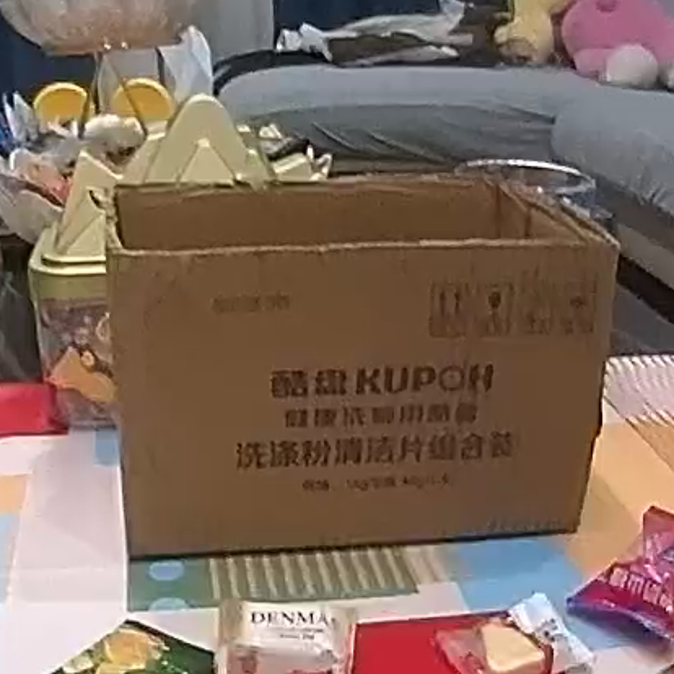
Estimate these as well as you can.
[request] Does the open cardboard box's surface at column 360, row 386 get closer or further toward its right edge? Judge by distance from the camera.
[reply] Further.
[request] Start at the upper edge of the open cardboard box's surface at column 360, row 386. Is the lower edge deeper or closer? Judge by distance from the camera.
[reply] Deeper.
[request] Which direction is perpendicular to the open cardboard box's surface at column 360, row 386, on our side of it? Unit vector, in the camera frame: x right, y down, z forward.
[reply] x=0.19, y=0.36, z=-0.91
